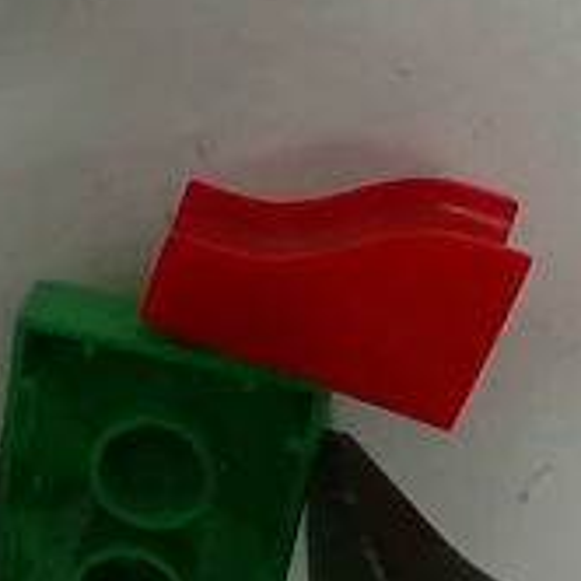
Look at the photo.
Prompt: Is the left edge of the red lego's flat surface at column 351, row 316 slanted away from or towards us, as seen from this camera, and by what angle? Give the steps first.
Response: Normal (right, down, forward): (-0.11, 0.44, -0.89)
Result: 5 deg away.

